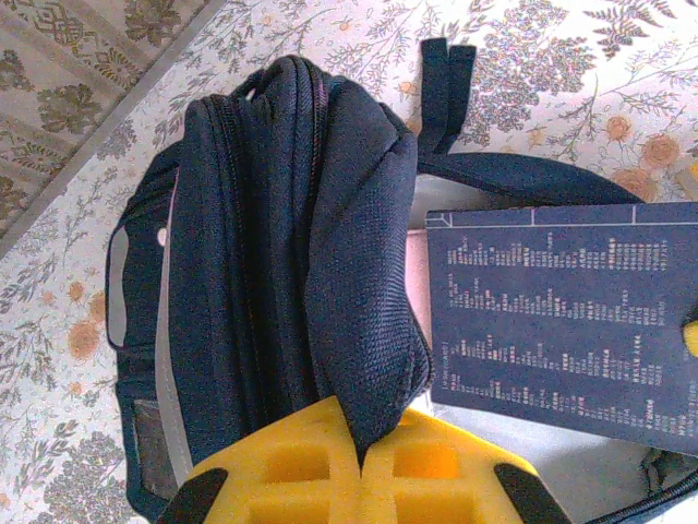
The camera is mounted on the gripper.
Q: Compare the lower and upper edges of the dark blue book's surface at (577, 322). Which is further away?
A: lower
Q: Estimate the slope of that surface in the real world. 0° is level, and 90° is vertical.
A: 25 degrees
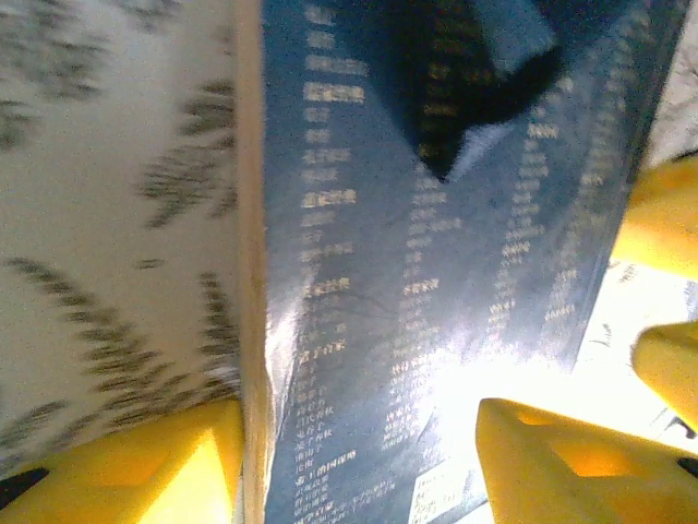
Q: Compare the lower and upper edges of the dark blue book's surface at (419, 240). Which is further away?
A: lower
